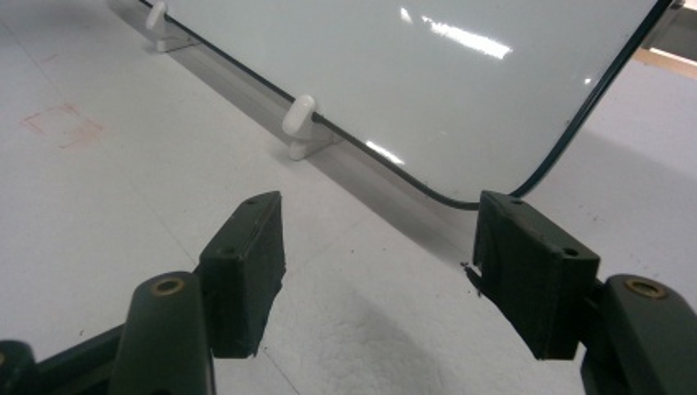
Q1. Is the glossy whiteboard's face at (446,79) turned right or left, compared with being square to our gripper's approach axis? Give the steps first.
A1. Normal (right, down, forward): [-0.50, -0.04, -0.87]
Fingers: [-0.01, -0.31, 0.95]
Result: Left.

